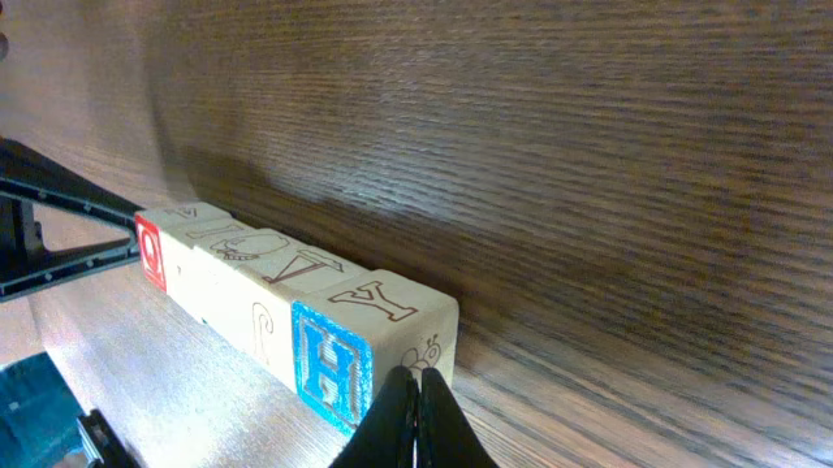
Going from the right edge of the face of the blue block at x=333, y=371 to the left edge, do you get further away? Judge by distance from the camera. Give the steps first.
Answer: Normal (right, down, forward): x=-0.63, y=0.19, z=-0.75
Result: yes
